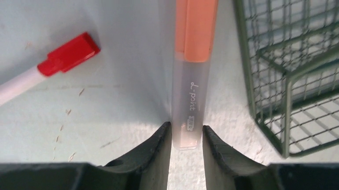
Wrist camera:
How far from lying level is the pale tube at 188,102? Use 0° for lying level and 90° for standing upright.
5°
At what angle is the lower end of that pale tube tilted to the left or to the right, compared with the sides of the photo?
left by 4°
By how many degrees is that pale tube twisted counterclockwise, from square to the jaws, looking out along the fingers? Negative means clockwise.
-3
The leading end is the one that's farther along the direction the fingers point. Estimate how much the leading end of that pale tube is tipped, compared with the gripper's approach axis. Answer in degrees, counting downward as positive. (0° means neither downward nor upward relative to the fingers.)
-75
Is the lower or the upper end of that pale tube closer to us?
upper
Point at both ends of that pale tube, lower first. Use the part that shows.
185,149 and 191,54
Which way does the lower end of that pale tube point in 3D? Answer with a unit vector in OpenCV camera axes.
[0.00, 0.85, 0.53]
